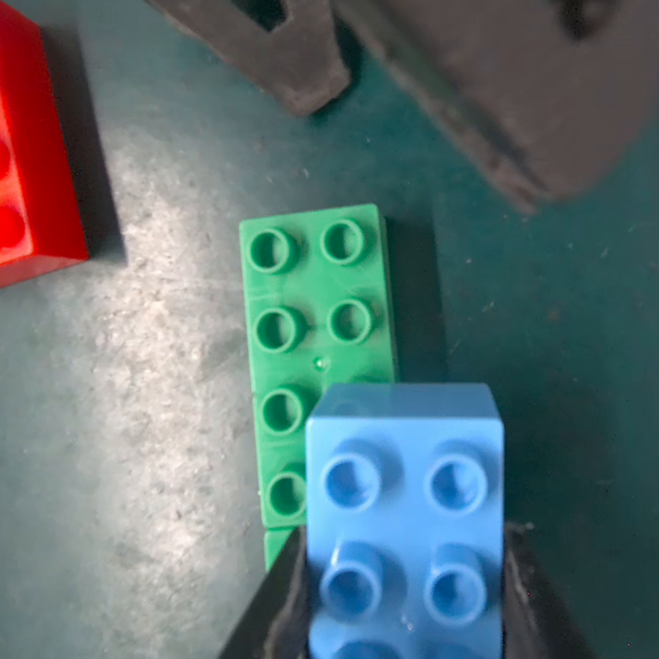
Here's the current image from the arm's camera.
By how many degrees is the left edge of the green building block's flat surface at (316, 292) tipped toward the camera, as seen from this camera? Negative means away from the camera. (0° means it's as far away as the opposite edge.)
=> -9
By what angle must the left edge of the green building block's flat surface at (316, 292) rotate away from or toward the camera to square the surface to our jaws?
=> Turn it toward the camera by 1 degree
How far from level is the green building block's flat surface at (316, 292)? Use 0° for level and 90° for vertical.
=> 2 degrees
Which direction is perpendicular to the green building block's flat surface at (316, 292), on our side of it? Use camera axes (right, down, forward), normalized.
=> (-0.12, 0.05, -0.99)
